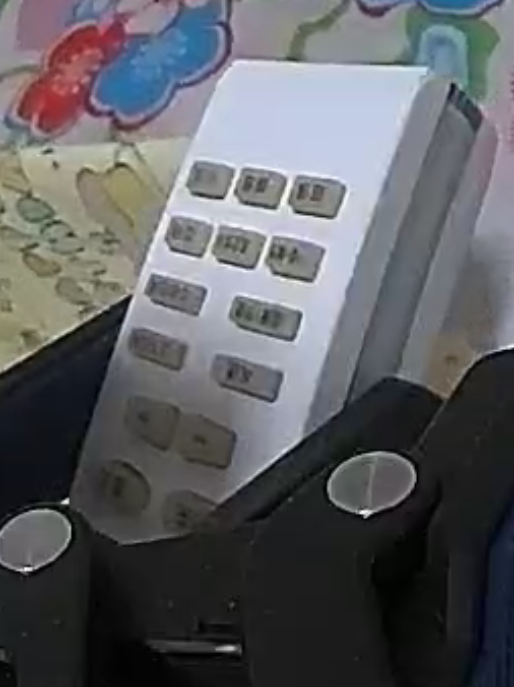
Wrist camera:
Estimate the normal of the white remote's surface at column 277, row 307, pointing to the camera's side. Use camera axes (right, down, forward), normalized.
x=-0.67, y=-0.34, z=-0.65
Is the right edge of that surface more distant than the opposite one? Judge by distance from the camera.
no
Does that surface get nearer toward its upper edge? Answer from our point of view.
no
